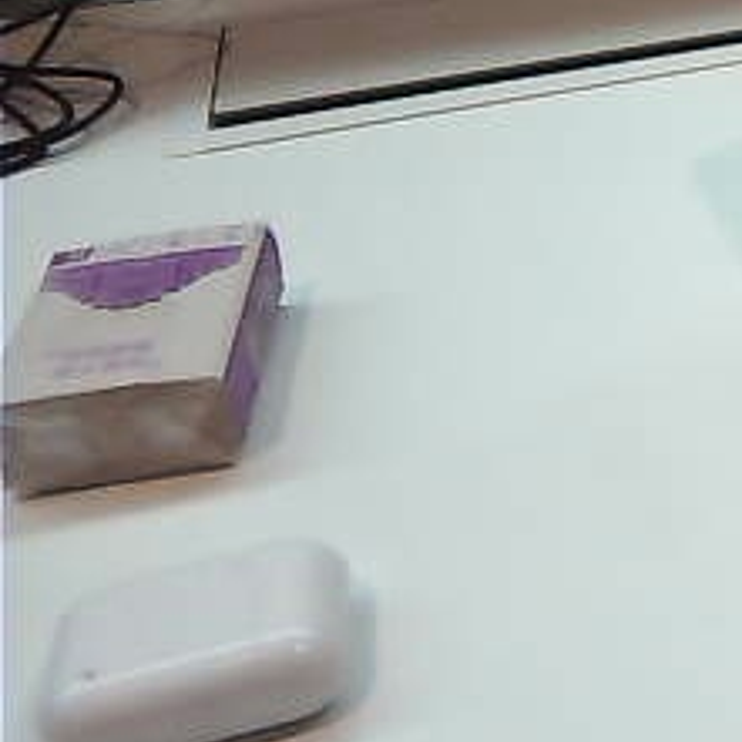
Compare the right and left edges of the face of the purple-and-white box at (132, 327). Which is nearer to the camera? right
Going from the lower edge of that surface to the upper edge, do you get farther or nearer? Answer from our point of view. farther
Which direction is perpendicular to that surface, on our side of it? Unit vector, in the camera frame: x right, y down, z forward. [-0.21, -0.81, -0.55]
